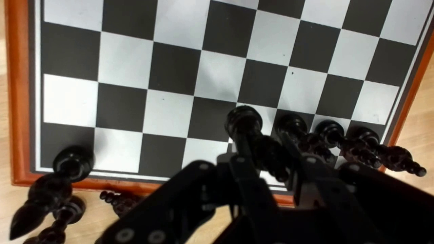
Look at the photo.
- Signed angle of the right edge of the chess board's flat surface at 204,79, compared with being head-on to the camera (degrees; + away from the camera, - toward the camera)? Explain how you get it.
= Normal (right, down, forward): [0.14, 0.29, -0.95]
Result: 5
